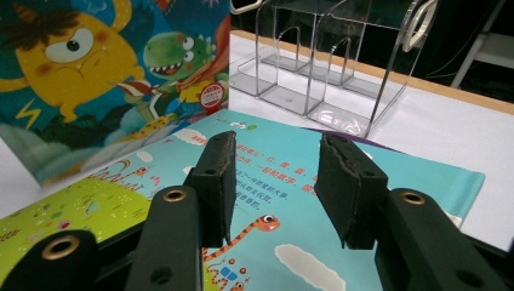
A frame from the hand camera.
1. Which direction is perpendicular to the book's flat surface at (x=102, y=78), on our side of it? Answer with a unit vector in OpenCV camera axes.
[0.64, 0.51, -0.58]
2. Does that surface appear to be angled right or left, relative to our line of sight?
Right.
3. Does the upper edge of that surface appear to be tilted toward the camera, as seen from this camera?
Yes.
